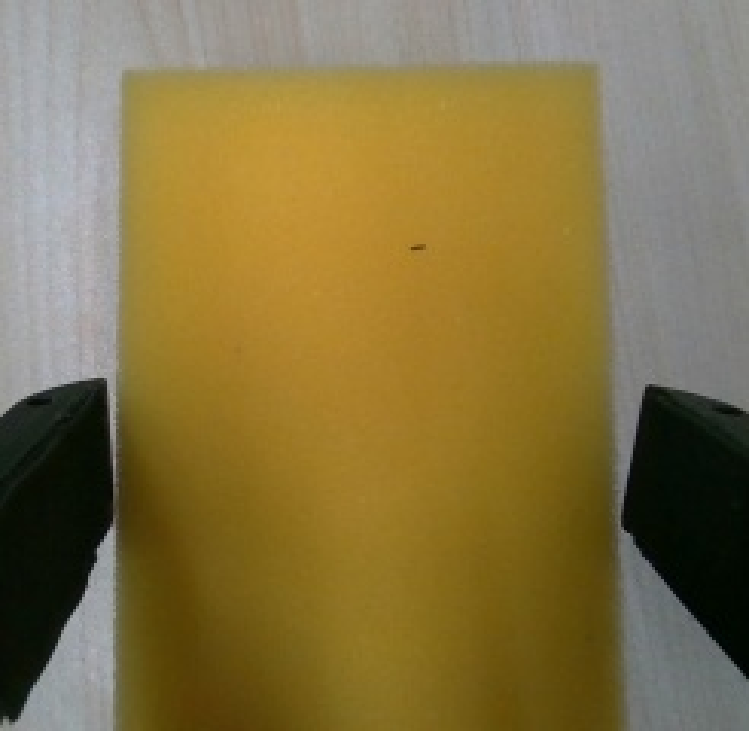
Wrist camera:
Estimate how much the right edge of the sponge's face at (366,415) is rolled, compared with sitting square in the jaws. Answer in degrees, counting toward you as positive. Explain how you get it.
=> Normal (right, down, forward): [0.07, -0.06, -1.00]
Line between the fingertips: [0.99, 0.01, 0.11]
Result: 2
